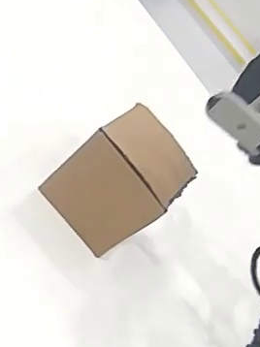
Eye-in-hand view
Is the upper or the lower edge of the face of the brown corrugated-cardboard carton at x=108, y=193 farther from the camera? lower
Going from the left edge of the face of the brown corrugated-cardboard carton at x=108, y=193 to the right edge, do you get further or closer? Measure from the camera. closer
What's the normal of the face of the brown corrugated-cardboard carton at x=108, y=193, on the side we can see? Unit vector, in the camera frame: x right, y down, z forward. [-0.28, 0.35, -0.89]
